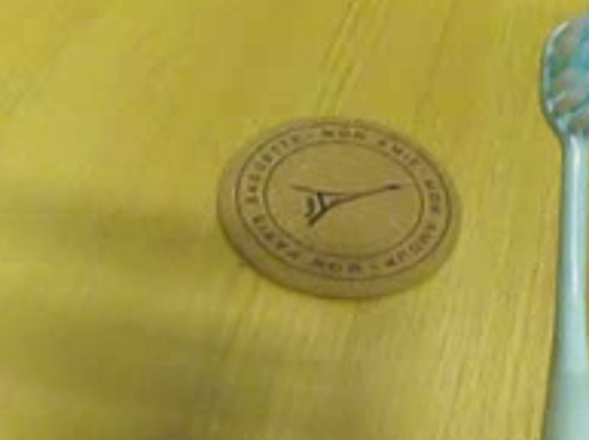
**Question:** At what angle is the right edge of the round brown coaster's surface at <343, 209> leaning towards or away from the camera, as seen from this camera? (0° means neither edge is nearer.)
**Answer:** 7 degrees away from the camera

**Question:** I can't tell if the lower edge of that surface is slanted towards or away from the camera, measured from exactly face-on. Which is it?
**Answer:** Towards the camera

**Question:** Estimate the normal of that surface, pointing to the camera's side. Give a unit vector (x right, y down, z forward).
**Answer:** x=0.06, y=-0.61, z=-0.79

